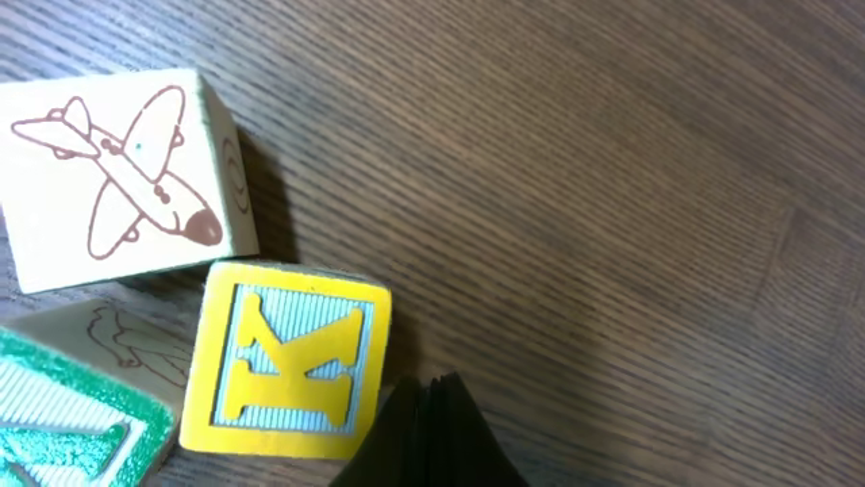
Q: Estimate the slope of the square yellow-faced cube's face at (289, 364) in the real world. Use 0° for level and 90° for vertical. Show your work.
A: Normal (right, down, forward): [0.25, -0.01, -0.97]
Up: [0.25, -0.02, -0.97]
Result: 0°
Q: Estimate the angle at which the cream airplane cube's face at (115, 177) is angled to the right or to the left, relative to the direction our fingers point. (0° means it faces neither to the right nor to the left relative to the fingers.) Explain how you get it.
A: Normal (right, down, forward): [0.25, -0.02, -0.97]
Fingers: [0.01, -0.44, 0.90]
Result: 16° to the right
